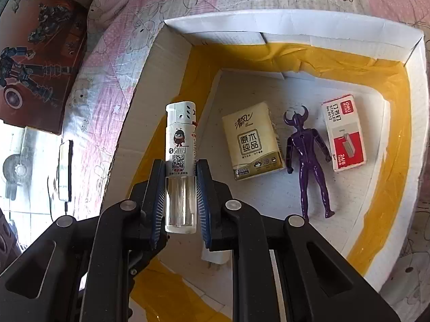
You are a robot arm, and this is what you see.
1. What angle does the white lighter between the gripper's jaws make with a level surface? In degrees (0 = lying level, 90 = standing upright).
4 degrees
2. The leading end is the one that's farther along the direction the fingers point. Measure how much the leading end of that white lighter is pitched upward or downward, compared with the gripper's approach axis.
up by 61 degrees
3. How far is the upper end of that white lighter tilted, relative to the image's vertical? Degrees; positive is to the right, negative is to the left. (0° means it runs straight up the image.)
-1
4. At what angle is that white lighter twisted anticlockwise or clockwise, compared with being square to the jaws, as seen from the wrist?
anticlockwise by 2 degrees
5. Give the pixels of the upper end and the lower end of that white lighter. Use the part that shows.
x=179, y=101 and x=182, y=233
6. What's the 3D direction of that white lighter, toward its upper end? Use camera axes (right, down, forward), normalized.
[-0.05, -1.00, 0.01]
